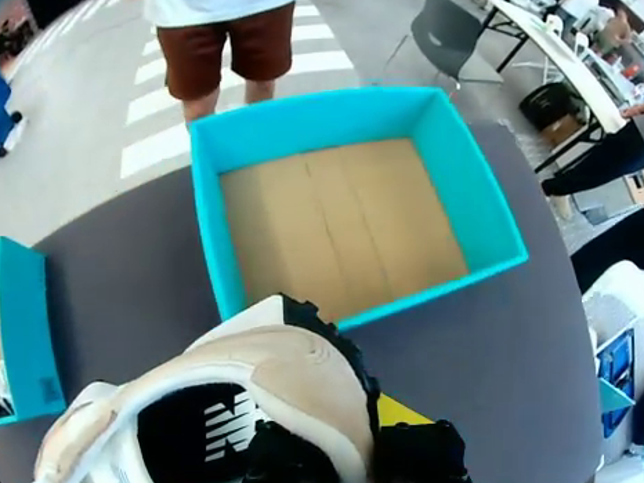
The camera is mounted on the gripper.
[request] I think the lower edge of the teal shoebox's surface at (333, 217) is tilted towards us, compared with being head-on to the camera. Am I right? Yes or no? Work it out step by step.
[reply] Normal (right, down, forward): x=0.09, y=-0.32, z=-0.94
Result: yes
